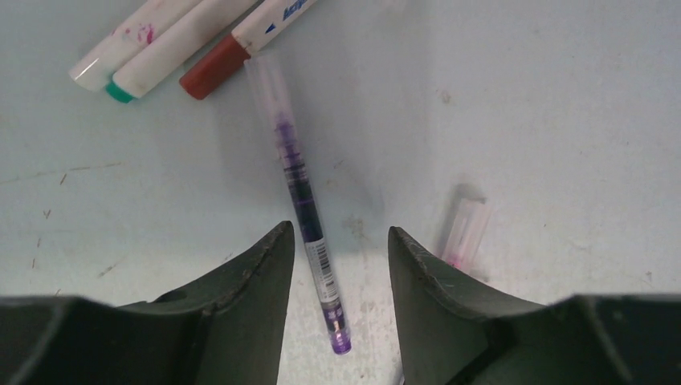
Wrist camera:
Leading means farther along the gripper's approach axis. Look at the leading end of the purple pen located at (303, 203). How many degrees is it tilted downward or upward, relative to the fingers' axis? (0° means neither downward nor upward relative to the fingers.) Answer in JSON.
{"direction": "up", "degrees": 49}
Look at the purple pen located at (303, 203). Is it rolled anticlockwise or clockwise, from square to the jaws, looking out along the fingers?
anticlockwise
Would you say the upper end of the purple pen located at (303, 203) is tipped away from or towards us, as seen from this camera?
towards
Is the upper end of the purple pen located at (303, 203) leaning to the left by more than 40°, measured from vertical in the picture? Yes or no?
no
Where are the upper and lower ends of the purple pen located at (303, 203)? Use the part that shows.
(262, 53) and (345, 353)
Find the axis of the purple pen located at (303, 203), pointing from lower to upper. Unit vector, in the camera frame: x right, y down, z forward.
x=-0.25, y=-0.96, z=-0.15
